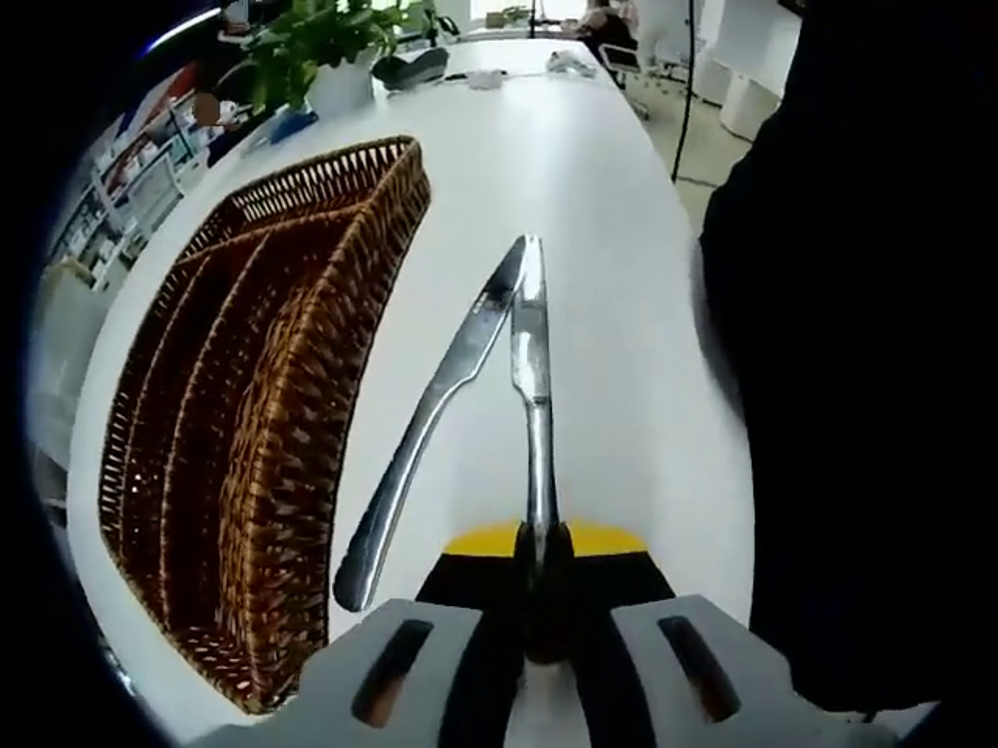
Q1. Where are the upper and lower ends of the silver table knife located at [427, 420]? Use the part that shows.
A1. [531, 240] and [342, 607]

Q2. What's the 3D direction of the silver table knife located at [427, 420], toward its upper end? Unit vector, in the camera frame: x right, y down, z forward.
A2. [0.41, -0.83, 0.37]

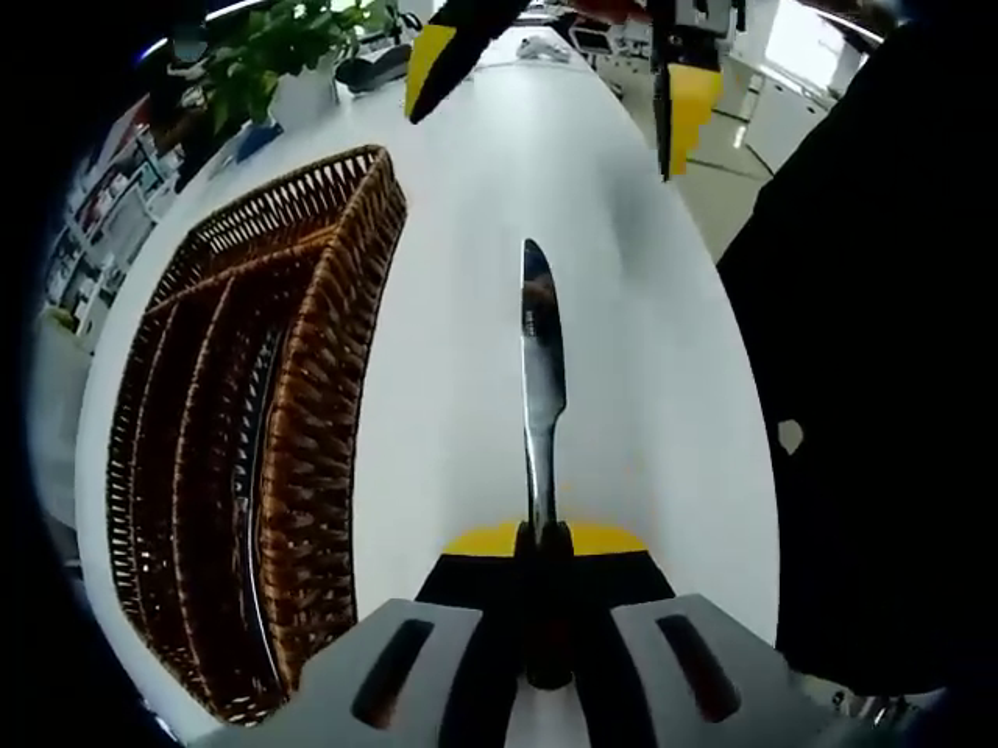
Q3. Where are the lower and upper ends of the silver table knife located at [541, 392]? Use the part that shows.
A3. [542, 546] and [538, 238]

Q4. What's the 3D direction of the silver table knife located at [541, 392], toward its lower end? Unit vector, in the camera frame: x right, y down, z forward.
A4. [-0.04, 0.92, -0.39]

